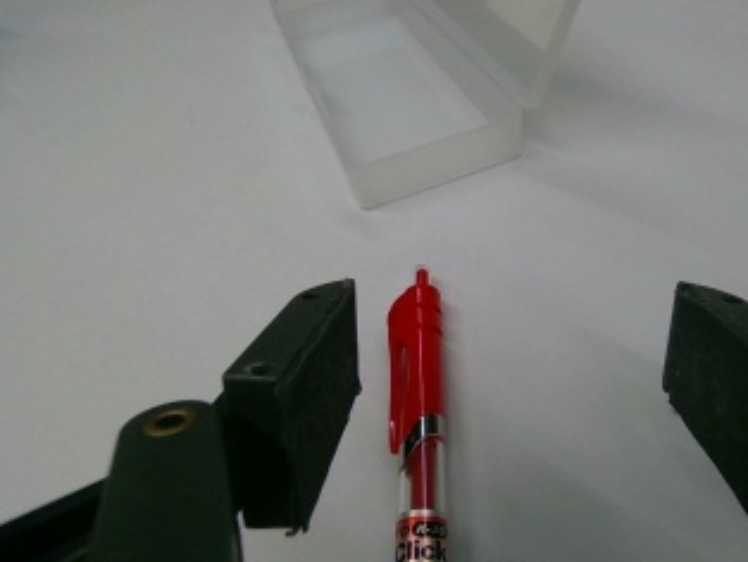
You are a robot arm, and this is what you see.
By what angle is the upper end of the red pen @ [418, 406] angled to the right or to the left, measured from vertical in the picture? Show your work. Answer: Ends: upper [411, 270]; lower [426, 560]
Result: left by 3 degrees
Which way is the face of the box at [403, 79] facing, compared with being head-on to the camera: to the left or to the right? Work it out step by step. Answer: Normal (right, down, forward): [-0.23, -0.65, -0.73]
Result: left
